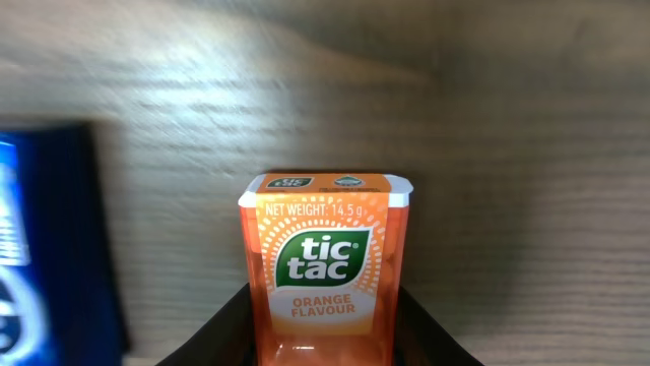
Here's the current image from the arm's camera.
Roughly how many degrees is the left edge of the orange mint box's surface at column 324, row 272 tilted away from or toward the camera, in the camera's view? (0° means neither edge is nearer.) 2 degrees toward.
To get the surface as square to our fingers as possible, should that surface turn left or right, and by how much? Turn it 5 degrees left.
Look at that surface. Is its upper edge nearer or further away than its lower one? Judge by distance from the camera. Nearer.
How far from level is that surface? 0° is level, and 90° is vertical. 6 degrees.
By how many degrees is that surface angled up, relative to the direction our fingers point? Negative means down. 16
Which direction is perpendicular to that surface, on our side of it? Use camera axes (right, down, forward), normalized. (0.03, 0.19, -0.98)
